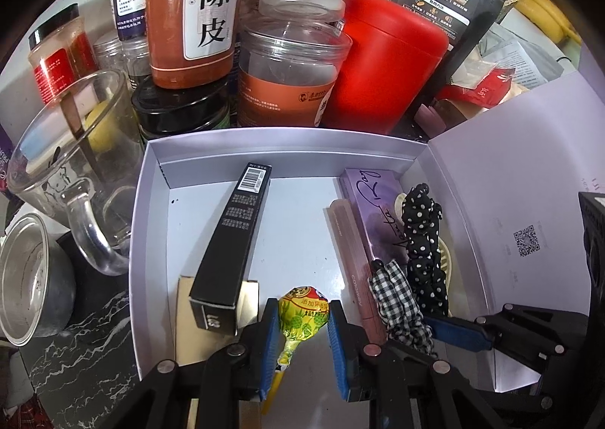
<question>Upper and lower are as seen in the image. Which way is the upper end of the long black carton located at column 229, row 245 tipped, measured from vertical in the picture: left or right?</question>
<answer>right</answer>
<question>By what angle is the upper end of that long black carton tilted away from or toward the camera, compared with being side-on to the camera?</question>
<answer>away by 51 degrees</answer>
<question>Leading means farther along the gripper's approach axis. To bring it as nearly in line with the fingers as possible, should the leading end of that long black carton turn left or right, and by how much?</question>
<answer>turn it left by 1 degree</answer>
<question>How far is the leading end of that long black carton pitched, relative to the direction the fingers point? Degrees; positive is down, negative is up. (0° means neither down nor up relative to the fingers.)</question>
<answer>-28</answer>
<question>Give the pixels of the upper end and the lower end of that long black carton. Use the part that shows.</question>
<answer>column 260, row 163 and column 205, row 329</answer>
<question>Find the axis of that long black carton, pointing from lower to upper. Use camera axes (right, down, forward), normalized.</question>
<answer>(0.01, -0.59, 0.81)</answer>
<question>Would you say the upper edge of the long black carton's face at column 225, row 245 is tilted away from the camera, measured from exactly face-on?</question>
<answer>yes</answer>
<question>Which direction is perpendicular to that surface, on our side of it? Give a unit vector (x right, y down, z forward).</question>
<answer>(0.26, -0.78, -0.57)</answer>
